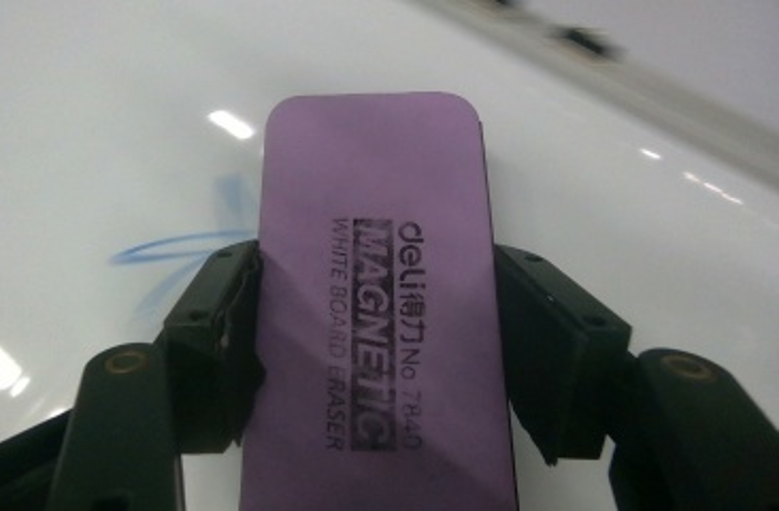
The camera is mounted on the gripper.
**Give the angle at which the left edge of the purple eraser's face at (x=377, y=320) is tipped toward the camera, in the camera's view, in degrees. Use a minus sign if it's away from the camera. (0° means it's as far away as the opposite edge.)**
2

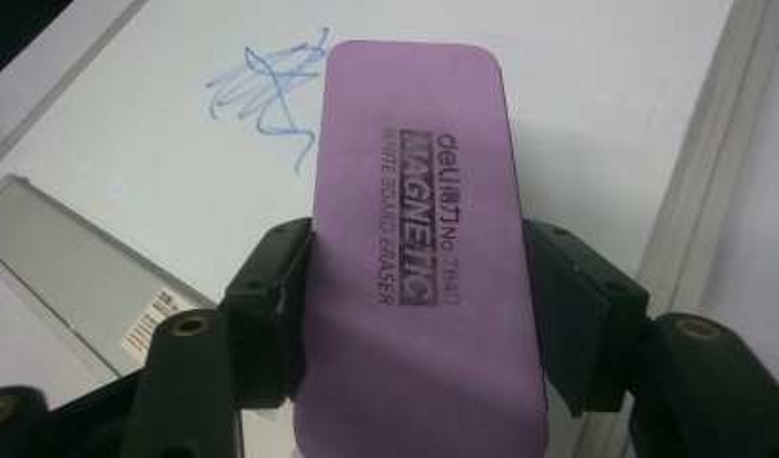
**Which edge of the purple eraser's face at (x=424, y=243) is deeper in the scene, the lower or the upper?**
upper

